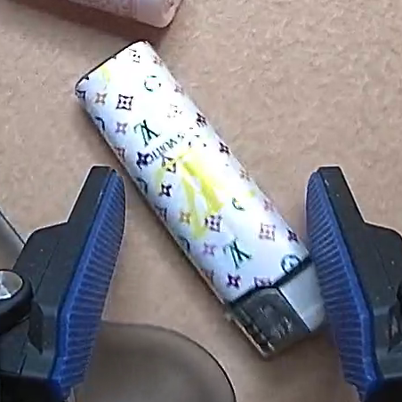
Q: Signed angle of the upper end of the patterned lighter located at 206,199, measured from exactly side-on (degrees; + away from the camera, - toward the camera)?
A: 7
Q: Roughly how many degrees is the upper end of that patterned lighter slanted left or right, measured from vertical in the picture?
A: 35 deg left
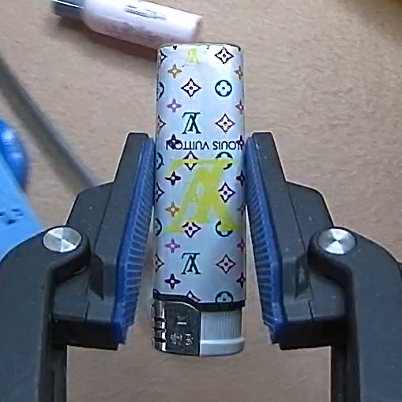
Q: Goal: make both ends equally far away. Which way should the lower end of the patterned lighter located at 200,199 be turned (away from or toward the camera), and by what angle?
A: turn it 6 deg away from the camera
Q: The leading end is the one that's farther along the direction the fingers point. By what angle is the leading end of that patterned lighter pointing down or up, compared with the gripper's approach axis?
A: 49 deg up
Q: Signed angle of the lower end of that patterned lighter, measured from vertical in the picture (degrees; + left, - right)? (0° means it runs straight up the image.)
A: -1
